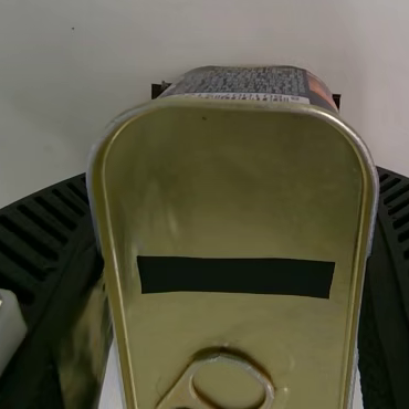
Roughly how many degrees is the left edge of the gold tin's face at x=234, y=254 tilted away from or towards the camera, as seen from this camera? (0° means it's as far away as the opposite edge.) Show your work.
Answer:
Normal (right, down, forward): (-0.14, 0.42, -0.90)
Result: Away by 5°
